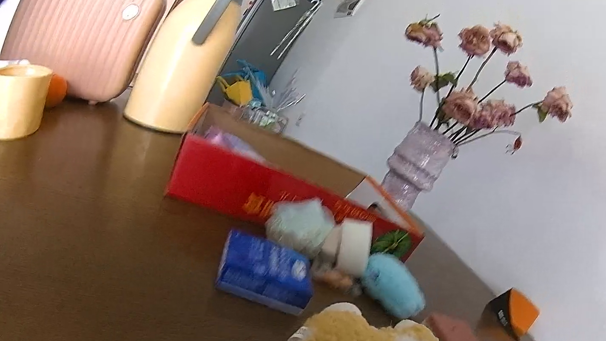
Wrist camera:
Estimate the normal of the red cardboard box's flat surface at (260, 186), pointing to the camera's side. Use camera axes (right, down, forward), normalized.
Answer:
(0.16, 0.40, -0.90)
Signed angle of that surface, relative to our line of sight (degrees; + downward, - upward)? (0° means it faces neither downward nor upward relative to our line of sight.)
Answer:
26
